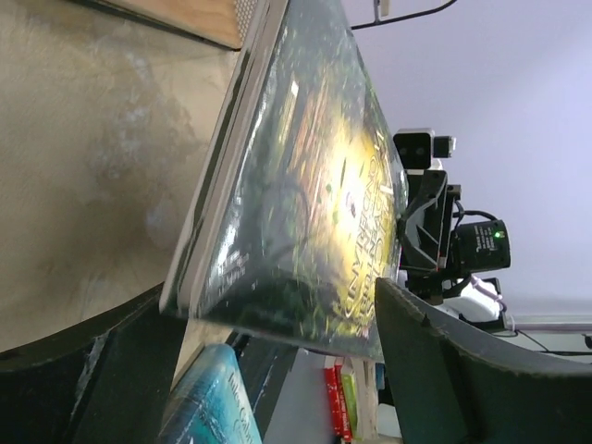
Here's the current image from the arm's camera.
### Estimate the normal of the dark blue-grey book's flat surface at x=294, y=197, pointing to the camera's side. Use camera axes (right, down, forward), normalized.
[0.88, 0.04, -0.48]

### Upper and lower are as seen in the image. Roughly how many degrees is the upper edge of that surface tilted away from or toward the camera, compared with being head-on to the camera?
1° toward

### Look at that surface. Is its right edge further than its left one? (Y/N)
Y

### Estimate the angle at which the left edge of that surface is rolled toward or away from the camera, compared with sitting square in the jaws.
61° toward

